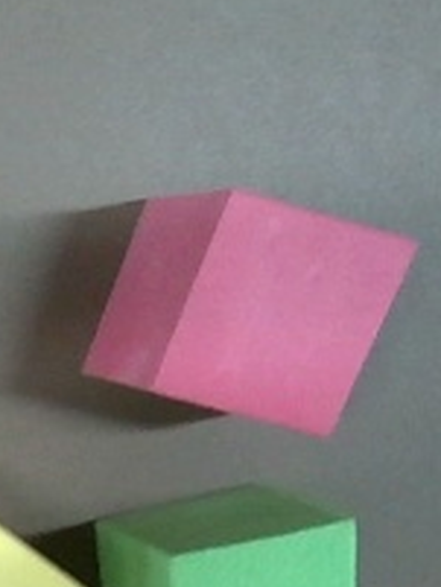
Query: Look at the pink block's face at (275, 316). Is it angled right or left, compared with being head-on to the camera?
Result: right
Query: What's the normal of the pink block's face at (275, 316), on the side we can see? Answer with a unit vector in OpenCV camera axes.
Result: x=0.44, y=0.12, z=-0.89
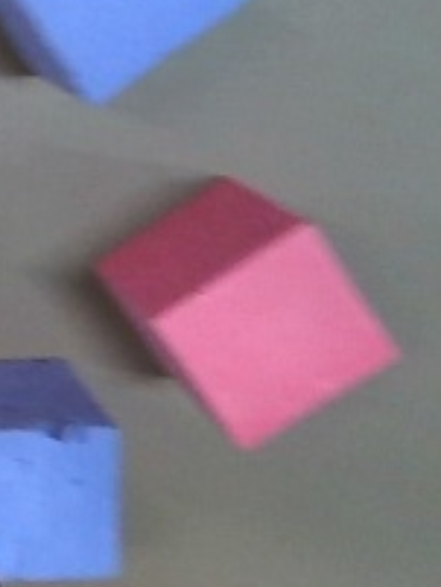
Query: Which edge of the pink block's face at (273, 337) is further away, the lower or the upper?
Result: the lower edge
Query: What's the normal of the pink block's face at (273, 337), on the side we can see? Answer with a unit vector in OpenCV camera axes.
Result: x=0.38, y=0.35, z=-0.86
